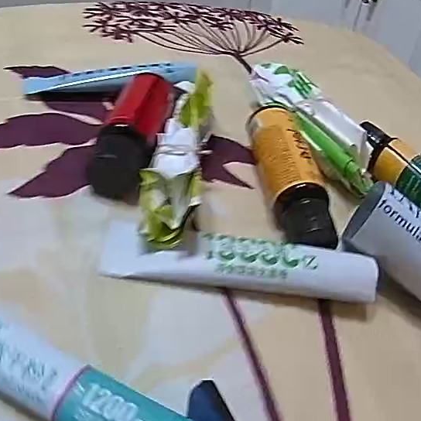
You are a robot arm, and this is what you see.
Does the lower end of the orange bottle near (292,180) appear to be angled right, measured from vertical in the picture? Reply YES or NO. YES
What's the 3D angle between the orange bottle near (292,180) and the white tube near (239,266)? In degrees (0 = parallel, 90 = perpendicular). 78°
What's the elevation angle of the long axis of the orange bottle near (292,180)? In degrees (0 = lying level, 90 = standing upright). 7°
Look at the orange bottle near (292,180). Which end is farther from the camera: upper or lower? upper
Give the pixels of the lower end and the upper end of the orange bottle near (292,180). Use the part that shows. (318,254) and (261,108)
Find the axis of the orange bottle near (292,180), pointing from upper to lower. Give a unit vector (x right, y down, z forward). (0.19, 0.78, -0.59)
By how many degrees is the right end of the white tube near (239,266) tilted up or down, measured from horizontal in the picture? down by 5°
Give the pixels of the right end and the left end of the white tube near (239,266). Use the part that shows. (377,278) and (100,256)
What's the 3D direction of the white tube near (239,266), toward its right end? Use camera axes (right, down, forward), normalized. (1.00, 0.06, 0.05)
